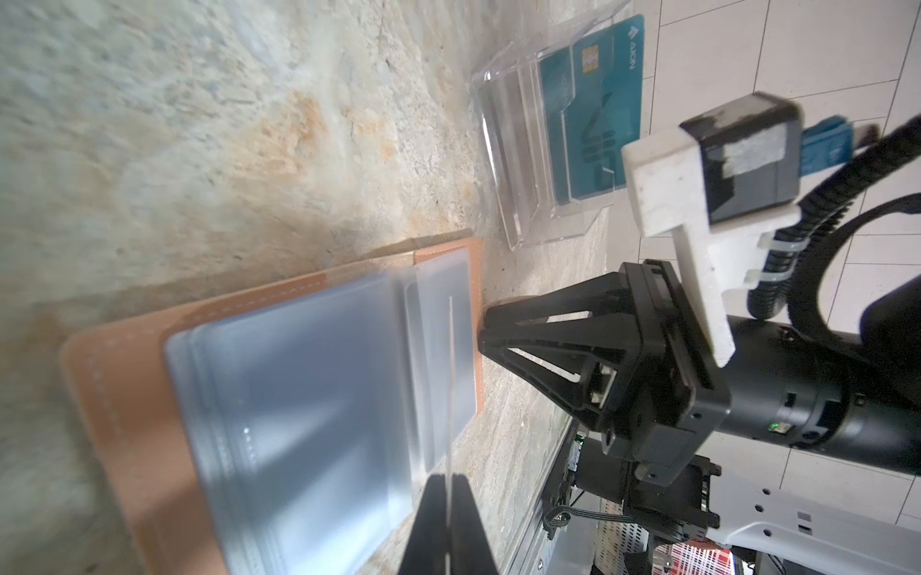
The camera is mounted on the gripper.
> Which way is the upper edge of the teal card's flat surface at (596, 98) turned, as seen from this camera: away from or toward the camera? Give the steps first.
Normal (right, down, forward): (-0.09, 0.63, -0.77)
Result: toward the camera
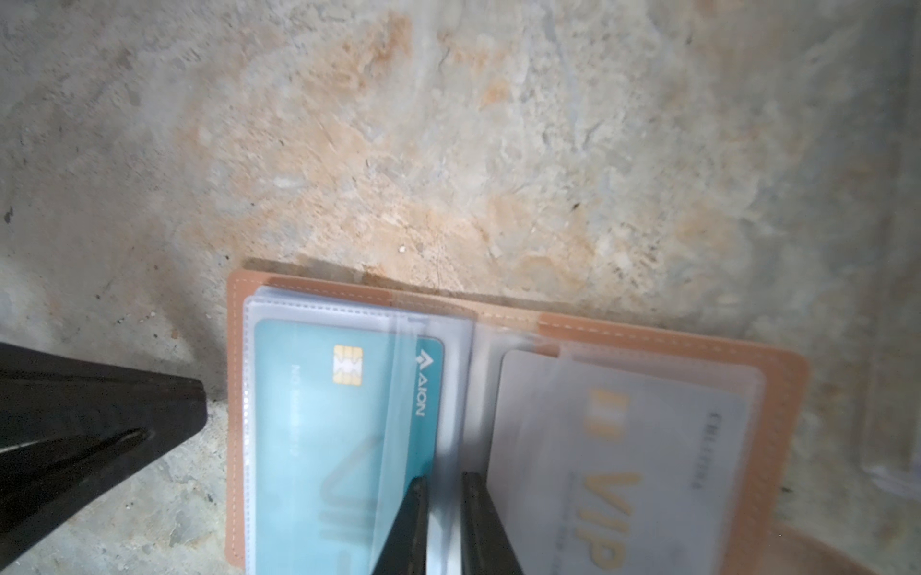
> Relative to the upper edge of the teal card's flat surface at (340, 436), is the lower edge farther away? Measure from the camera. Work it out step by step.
Normal (right, down, forward): (-0.14, 0.10, -0.98)
Result: yes
